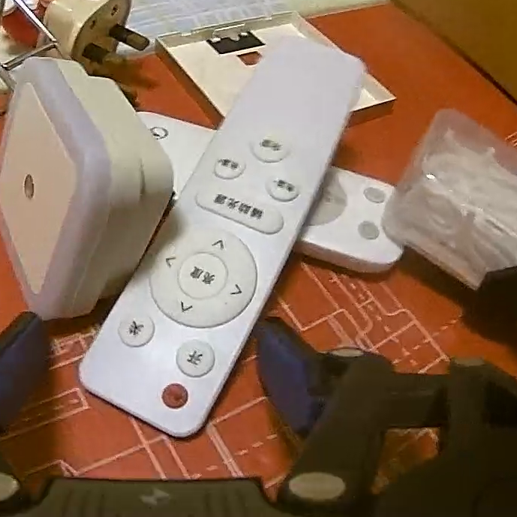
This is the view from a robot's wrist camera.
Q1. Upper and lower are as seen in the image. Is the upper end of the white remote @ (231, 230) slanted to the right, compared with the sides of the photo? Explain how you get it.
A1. Ends: upper (322, 41); lower (134, 416)
Result: Yes

